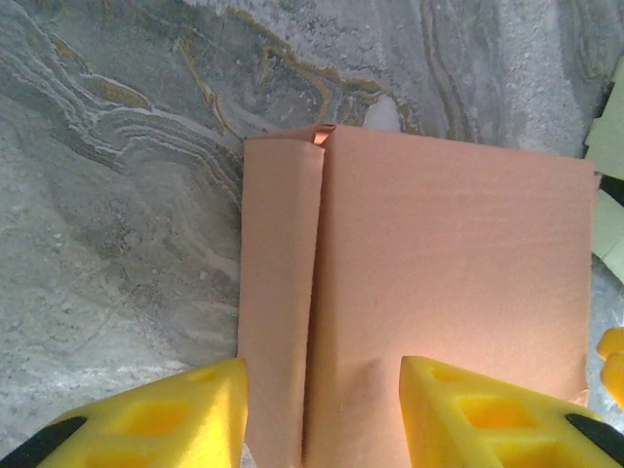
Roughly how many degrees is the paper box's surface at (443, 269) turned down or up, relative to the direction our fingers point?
up by 22 degrees
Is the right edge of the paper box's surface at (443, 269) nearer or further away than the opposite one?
further away
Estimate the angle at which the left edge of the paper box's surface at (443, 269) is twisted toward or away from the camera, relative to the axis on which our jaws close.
toward by 34 degrees
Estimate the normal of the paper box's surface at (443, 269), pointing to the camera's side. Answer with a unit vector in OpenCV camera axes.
x=0.54, y=0.05, z=-0.84
